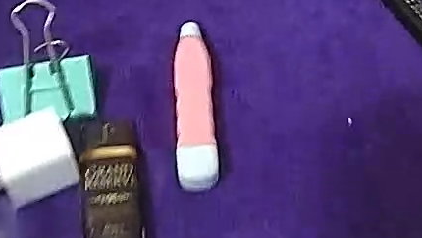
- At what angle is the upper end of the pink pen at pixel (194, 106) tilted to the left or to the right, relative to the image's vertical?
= To the left by 2°.
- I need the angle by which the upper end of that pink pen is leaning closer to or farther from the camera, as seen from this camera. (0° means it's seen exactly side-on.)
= Farther from the camera by 40°.
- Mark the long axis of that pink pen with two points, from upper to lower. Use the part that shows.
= (190, 22) and (198, 191)
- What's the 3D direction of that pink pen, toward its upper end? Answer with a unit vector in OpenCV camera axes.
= x=-0.05, y=-0.79, z=0.61
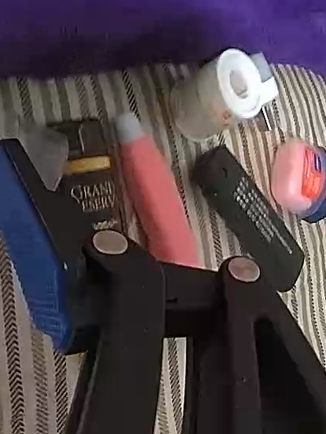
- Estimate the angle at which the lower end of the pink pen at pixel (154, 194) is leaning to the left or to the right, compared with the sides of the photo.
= To the right by 20°.
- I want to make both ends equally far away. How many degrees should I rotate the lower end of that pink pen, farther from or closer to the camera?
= Turn it closer to the camera by 2°.
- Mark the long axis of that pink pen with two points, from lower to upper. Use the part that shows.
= (181, 276) and (122, 114)
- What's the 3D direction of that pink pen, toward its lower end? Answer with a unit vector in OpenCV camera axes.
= x=0.37, y=0.92, z=0.08
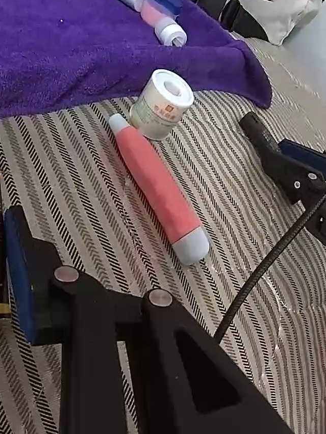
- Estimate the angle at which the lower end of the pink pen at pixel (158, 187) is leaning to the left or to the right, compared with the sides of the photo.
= To the right by 31°.
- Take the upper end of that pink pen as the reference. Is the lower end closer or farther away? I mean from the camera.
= Closer.
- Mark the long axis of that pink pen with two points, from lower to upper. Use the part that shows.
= (200, 261) and (111, 116)
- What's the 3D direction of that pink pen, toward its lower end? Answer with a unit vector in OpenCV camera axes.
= x=0.52, y=0.84, z=-0.13
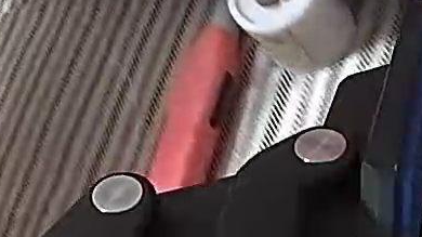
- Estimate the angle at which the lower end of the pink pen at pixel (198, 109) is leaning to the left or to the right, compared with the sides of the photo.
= To the left by 16°.
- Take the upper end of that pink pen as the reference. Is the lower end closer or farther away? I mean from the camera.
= Closer.
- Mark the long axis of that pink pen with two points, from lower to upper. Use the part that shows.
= (174, 195) and (225, 23)
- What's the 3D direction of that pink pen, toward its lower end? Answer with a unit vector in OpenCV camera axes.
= x=-0.29, y=0.93, z=-0.23
